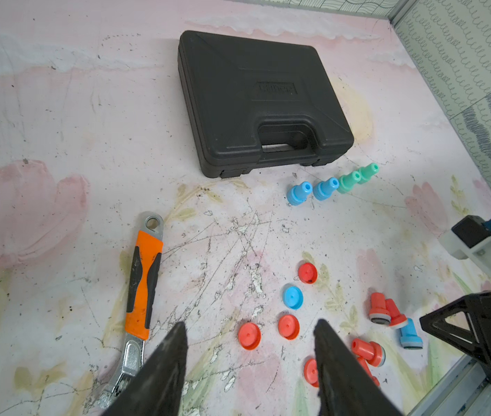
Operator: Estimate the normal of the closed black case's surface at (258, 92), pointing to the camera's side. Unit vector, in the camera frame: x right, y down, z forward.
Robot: (0.30, -0.32, -0.90)
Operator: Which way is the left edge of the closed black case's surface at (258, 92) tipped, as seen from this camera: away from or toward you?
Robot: toward
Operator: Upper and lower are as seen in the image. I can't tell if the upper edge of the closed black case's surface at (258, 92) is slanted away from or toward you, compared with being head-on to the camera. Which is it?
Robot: away
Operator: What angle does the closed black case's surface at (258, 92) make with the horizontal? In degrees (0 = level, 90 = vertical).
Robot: 1 deg
